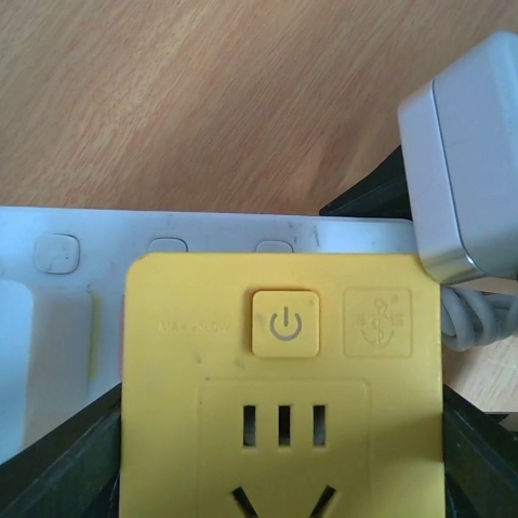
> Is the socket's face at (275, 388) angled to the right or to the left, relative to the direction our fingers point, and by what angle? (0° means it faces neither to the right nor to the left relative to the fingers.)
4 deg to the right
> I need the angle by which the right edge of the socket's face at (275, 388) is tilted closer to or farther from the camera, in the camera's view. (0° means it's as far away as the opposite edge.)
2 deg farther from the camera
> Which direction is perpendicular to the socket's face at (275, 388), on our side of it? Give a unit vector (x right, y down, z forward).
(0.00, -0.11, -0.99)
